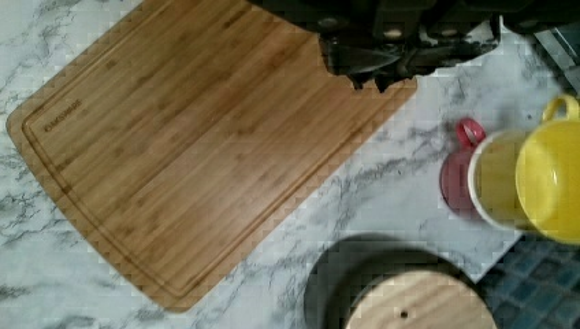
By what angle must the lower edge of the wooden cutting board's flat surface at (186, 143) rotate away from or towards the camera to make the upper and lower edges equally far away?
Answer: turn it away from the camera by 5 degrees
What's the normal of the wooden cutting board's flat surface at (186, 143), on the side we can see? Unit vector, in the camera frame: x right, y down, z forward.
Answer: [0.08, -0.04, -1.00]
